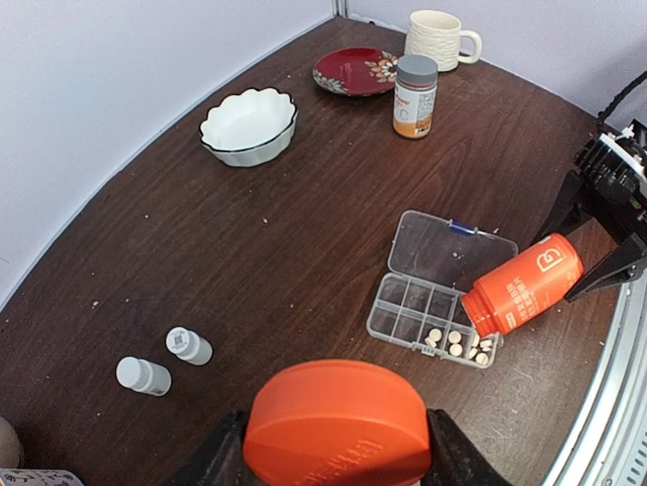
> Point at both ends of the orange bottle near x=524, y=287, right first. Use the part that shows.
x=576, y=253 and x=470, y=319
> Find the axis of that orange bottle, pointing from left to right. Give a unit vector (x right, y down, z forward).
[0.83, -0.50, -0.25]
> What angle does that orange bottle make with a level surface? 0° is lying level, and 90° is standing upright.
22 degrees
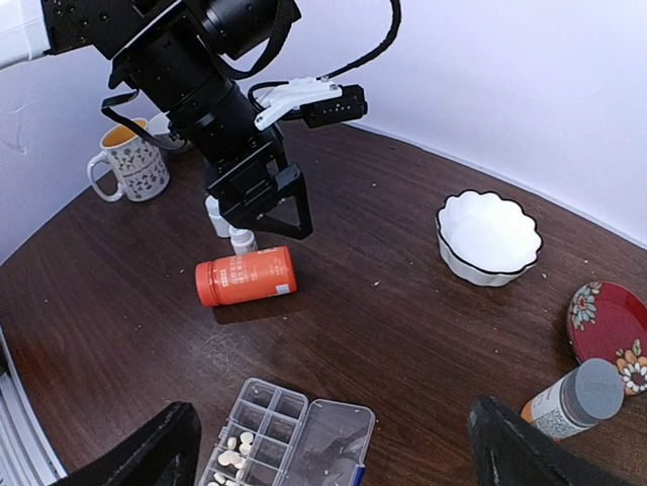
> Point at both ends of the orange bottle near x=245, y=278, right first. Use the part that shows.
x=293, y=269 and x=197, y=288
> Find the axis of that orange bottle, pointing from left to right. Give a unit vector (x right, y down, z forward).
[0.98, -0.20, 0.08]
